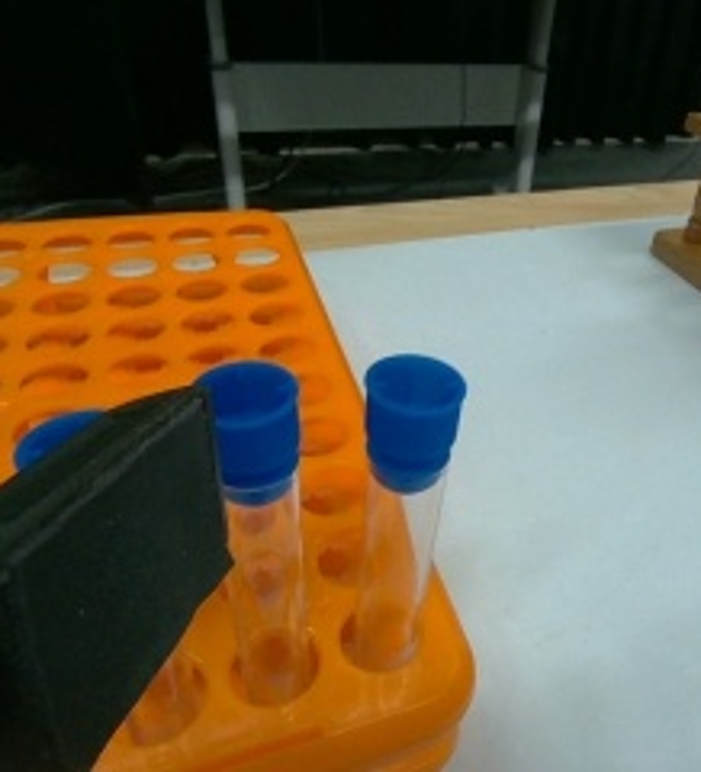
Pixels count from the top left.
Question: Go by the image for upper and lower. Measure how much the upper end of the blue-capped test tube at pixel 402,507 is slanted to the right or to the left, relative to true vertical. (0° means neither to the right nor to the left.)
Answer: To the right by 3 deg

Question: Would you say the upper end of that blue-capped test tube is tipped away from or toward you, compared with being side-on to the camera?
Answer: Toward me

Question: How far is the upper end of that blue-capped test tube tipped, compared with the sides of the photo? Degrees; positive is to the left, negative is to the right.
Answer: -7

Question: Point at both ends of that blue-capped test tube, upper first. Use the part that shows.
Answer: 420,355 and 384,671

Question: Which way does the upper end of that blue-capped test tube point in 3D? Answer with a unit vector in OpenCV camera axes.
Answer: x=0.04, y=-0.79, z=-0.61

